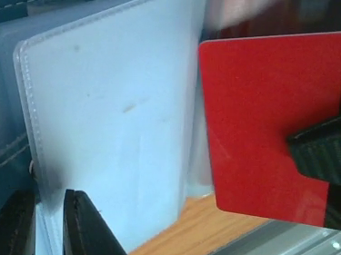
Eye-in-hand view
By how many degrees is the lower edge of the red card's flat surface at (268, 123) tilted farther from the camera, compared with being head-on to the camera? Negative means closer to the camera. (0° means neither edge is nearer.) 41
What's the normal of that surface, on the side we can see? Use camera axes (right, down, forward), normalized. (-0.12, 0.67, -0.74)
